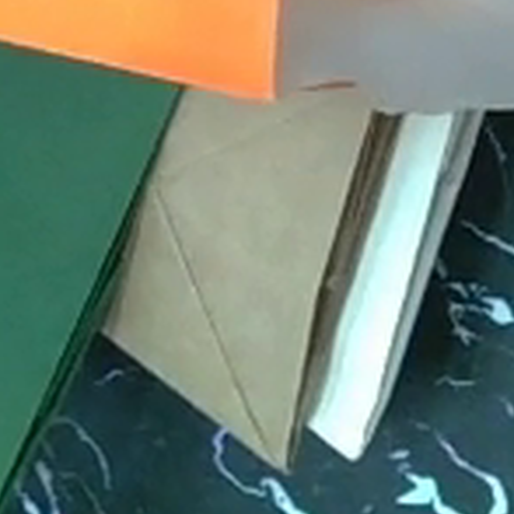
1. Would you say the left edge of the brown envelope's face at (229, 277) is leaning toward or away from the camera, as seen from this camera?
Away.
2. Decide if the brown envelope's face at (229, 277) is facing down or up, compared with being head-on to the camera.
Down.
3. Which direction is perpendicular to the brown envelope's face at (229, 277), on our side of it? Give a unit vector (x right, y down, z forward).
x=-0.67, y=0.32, z=-0.67
